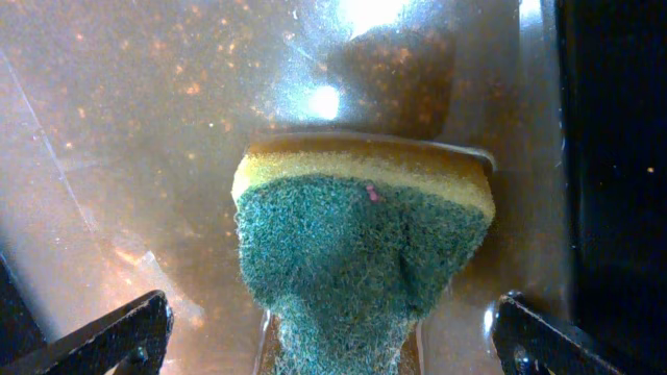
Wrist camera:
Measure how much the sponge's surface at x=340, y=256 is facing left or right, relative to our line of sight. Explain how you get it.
Normal (right, down, forward): (-0.10, 0.27, -0.96)
Result: left by 5 degrees
